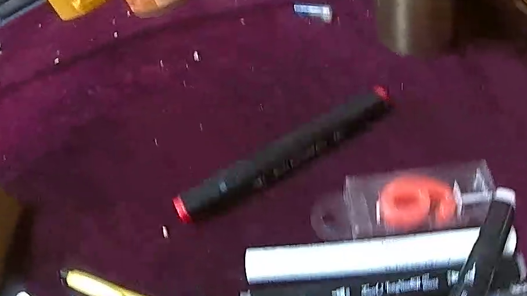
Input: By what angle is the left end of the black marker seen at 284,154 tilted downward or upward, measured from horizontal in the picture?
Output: 30° downward.
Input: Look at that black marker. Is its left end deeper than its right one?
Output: No.
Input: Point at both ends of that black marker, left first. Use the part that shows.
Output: 178,216 and 388,92
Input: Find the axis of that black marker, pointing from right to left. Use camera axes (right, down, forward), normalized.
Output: (-0.84, 0.48, -0.25)
